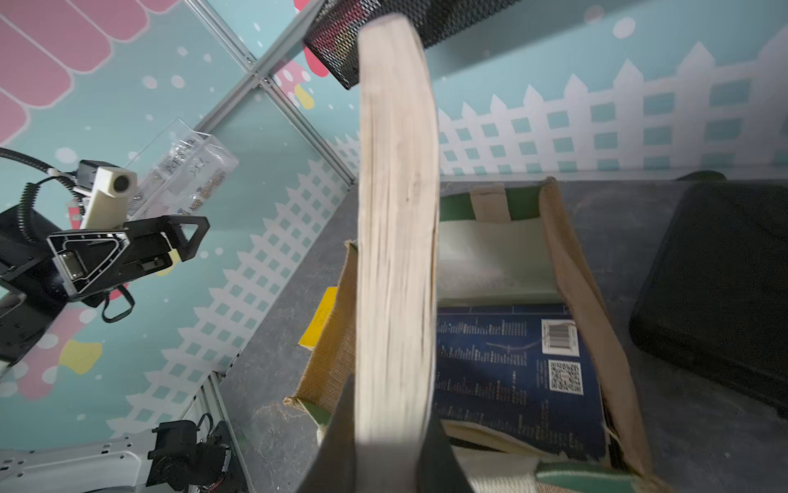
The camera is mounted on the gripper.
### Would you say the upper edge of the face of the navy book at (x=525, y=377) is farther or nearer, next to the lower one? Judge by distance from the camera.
farther

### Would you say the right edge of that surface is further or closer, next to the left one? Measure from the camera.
closer

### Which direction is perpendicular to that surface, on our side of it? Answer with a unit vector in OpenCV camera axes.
[-0.51, -0.63, -0.59]

